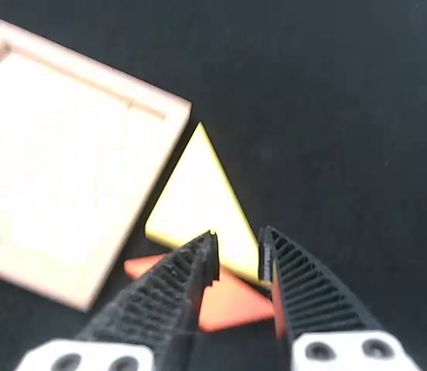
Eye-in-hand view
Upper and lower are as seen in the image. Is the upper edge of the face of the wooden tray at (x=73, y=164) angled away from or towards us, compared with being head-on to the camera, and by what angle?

Away by 27 degrees.

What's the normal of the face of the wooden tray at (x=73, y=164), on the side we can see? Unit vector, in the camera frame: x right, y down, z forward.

[0.15, -0.40, -0.90]

